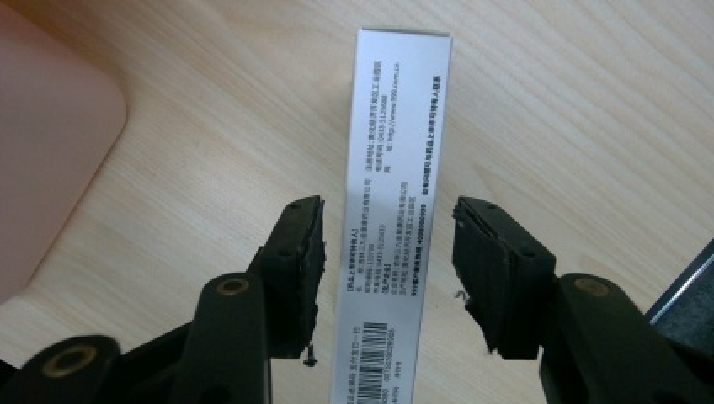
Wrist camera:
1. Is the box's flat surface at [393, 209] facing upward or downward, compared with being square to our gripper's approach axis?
upward
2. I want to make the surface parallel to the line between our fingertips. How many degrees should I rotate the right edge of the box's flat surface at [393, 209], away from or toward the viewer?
turn it 1° toward the viewer
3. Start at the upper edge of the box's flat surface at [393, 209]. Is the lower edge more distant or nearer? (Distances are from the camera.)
more distant
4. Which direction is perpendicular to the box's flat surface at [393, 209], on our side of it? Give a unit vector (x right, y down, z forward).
(0.03, 0.15, -0.99)
